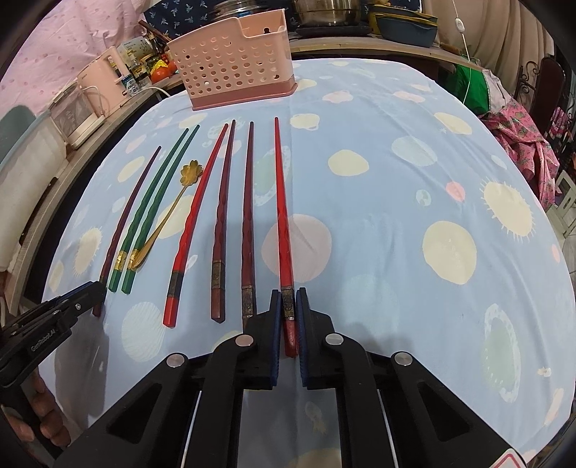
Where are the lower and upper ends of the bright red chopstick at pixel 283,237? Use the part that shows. 292,357 and 276,117
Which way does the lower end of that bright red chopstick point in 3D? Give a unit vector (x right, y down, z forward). [0.06, 0.82, -0.57]
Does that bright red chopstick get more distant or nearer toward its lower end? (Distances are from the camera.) nearer
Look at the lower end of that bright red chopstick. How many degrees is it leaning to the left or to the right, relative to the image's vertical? to the right by 4 degrees
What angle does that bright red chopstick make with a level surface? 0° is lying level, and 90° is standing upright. 1 degree
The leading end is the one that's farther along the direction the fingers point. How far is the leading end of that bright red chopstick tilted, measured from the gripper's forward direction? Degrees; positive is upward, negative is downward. 43
